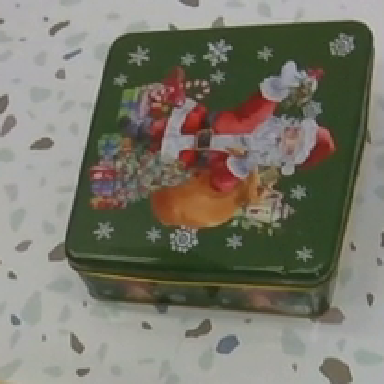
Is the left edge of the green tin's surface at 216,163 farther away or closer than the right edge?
Farther away
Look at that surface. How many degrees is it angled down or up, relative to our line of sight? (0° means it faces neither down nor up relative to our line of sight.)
32° up
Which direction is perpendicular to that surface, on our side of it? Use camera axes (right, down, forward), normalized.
x=-0.16, y=-0.50, z=-0.85
